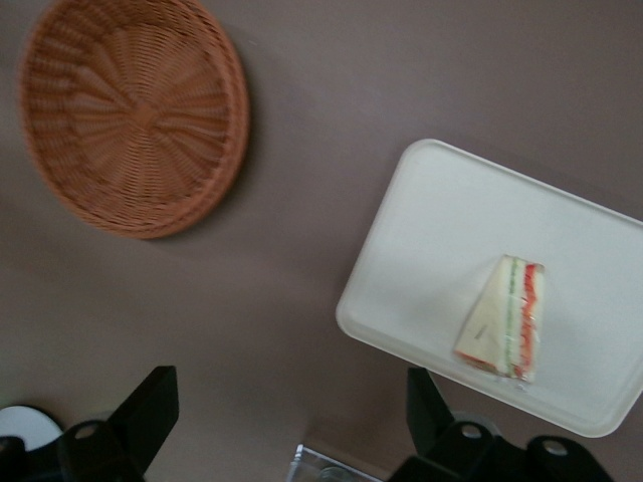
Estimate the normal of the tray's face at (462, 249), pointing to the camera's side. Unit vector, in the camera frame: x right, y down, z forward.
x=-0.16, y=0.17, z=-0.97
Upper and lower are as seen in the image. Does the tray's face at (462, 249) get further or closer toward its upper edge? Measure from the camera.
Closer
